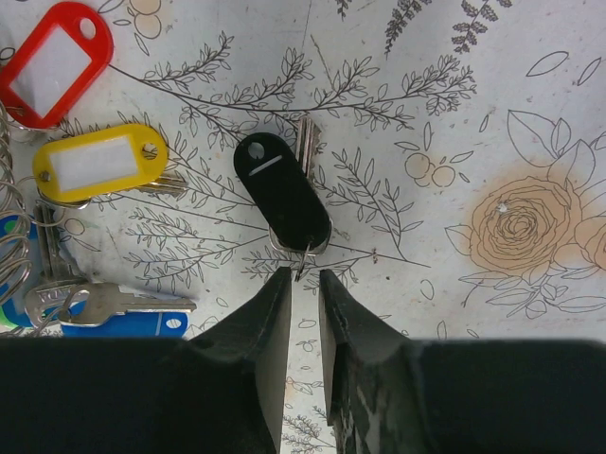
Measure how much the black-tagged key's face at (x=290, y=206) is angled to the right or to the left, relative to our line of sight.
8° to the left

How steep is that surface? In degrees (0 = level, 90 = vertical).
2°

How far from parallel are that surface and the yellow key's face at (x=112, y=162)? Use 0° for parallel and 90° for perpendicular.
16°

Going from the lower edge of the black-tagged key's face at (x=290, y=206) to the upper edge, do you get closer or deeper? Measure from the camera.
closer

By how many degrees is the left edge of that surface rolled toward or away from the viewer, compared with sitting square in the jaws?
4° away from the viewer

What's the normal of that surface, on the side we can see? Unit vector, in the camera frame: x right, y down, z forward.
[-0.09, 0.40, -0.91]

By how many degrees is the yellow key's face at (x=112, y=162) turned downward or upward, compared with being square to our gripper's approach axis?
38° upward

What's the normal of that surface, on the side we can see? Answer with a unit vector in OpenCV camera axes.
[0.09, 0.20, -0.98]

